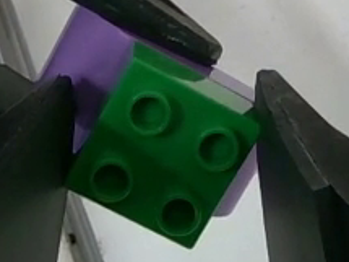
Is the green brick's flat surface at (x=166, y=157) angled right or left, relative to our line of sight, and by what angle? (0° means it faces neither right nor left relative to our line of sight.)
3° right.
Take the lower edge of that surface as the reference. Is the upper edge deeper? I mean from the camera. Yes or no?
No.
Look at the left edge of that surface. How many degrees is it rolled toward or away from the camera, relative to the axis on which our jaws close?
5° toward the camera.
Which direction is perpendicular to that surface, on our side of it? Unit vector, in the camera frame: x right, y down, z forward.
(0.06, 0.21, -0.98)
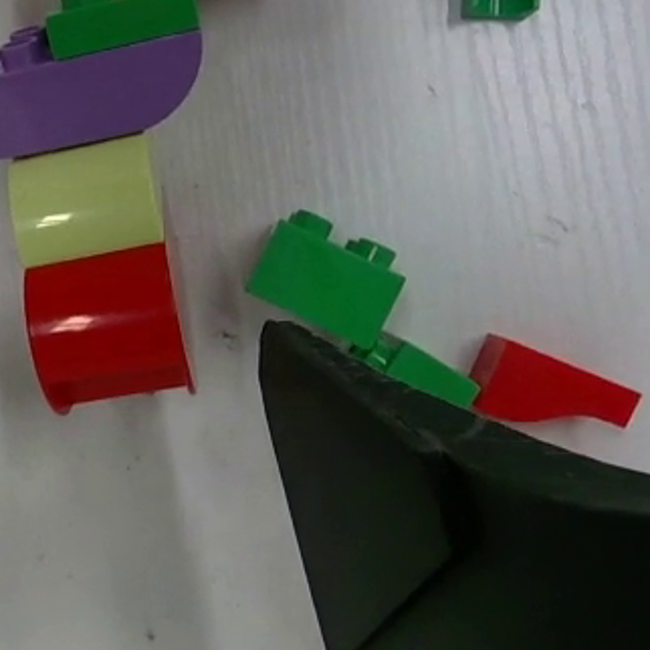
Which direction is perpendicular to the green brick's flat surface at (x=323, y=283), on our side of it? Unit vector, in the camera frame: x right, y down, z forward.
(0.11, 0.06, -0.99)
